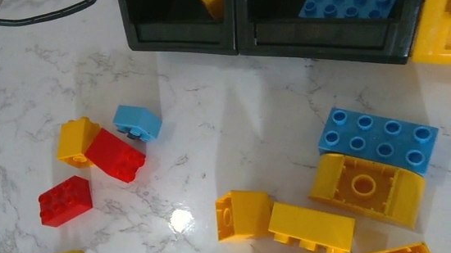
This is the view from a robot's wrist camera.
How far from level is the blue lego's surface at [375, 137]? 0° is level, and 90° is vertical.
3°
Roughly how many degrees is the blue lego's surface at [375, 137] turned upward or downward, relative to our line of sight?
24° up
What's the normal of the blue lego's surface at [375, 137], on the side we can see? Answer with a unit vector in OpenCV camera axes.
[-0.31, -0.44, -0.84]
